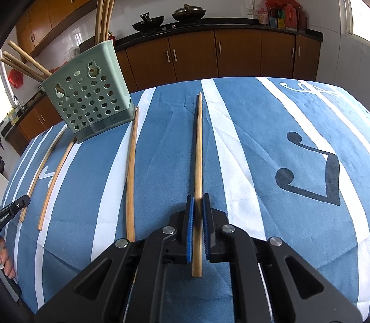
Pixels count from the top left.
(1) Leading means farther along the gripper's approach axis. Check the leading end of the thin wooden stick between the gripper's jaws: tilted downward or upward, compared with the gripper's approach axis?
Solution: Upward.
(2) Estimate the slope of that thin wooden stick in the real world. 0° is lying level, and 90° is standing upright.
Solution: 0 degrees.
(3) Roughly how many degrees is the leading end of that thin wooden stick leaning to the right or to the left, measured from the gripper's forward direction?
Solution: To the right by 1 degree.
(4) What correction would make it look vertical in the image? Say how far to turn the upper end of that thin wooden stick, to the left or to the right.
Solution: Turn it to the left by 1 degree.
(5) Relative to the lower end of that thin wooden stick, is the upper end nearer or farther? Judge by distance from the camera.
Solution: Farther.
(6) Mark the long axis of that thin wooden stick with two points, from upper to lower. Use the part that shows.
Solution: (x=200, y=92) and (x=197, y=277)
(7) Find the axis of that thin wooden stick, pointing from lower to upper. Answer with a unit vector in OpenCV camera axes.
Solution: (0.07, -0.77, 0.63)
